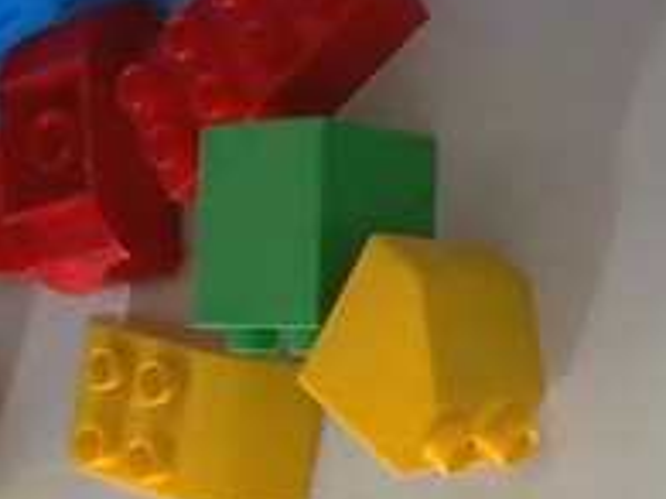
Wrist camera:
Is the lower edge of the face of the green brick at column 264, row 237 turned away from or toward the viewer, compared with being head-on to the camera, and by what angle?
7° toward the viewer
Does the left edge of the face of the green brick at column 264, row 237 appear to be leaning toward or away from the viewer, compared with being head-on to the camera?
Away from the viewer
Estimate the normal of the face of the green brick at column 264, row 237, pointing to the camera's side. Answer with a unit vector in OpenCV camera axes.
(-0.69, -0.08, -0.72)
